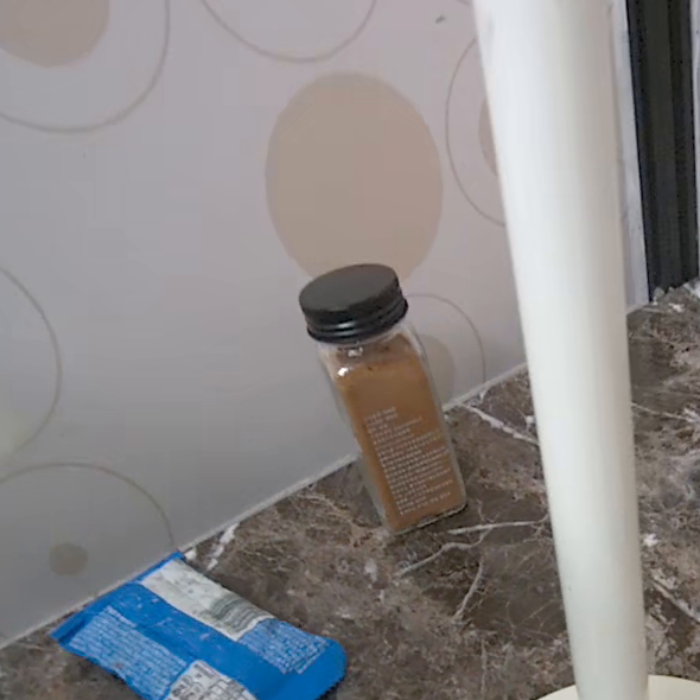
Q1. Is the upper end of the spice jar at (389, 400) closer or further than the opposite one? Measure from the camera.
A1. Closer.

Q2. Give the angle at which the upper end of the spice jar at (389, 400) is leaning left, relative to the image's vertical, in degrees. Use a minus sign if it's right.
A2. 19

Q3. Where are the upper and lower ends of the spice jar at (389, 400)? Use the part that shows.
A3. (343, 267) and (431, 520)

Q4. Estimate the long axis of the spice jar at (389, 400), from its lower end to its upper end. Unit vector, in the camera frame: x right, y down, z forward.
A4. [-0.31, -0.88, -0.35]

